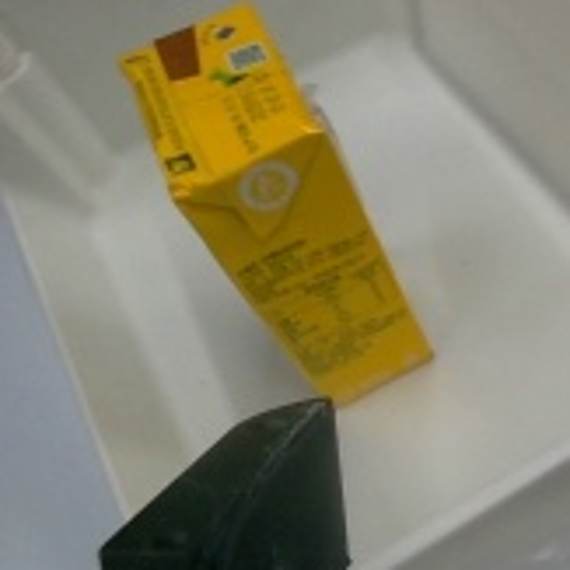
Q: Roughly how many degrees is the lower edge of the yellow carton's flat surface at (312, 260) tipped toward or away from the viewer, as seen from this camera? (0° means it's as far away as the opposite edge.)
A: away by 40 degrees
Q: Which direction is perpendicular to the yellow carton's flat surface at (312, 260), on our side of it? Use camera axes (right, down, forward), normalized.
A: (0.25, 0.64, -0.73)
